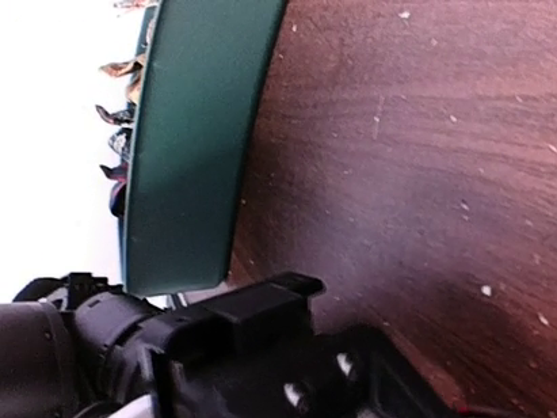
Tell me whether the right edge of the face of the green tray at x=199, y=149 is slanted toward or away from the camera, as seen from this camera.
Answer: Away.
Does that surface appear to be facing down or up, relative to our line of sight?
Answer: Down.
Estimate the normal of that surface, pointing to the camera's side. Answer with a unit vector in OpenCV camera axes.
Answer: [0.41, 0.39, -0.83]
